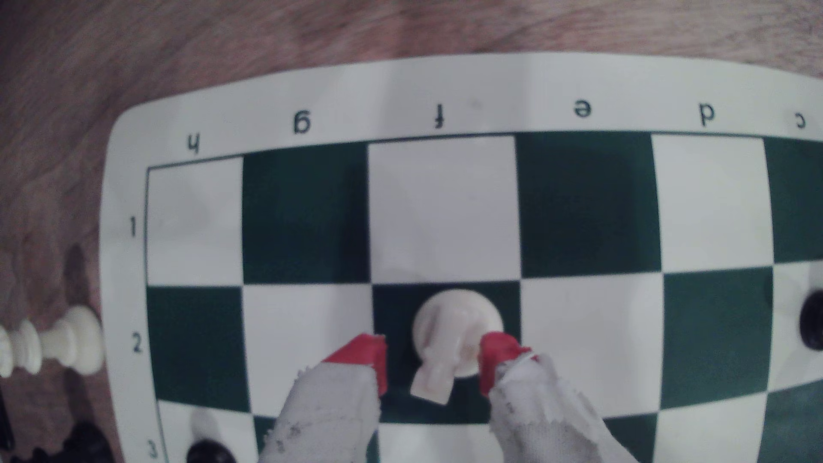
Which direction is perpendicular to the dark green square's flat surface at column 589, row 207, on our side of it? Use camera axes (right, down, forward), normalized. [-0.17, -0.08, -0.98]
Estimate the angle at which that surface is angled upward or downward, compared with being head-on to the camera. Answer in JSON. {"direction": "up", "degrees": 7}
